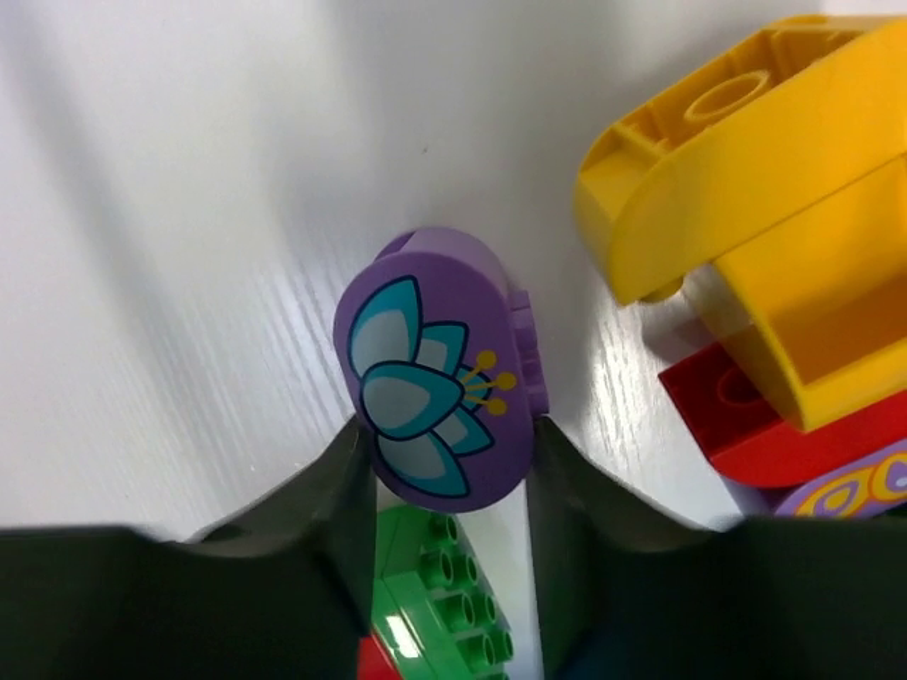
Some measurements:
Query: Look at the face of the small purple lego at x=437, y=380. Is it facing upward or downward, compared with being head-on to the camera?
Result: Down
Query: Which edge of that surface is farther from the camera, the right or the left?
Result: Left
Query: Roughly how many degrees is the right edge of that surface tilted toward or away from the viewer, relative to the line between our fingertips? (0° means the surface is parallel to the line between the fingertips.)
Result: Toward by 7°
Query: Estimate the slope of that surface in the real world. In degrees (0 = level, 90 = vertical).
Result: 2°
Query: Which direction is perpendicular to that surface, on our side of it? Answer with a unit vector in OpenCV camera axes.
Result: x=-0.12, y=0.32, z=-0.94
